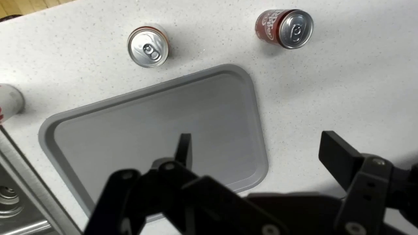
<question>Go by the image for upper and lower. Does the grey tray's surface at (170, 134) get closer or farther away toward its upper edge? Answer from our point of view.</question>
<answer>Closer.</answer>
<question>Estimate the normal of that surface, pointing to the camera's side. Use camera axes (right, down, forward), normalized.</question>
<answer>(0.17, 0.39, -0.91)</answer>
